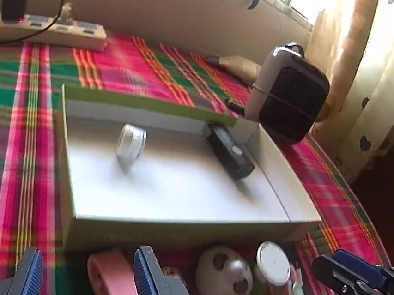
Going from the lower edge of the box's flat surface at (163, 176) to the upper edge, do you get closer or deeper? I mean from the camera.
deeper
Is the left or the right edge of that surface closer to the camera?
left
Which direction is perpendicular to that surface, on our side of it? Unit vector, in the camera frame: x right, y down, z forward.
(0.45, -0.73, -0.51)
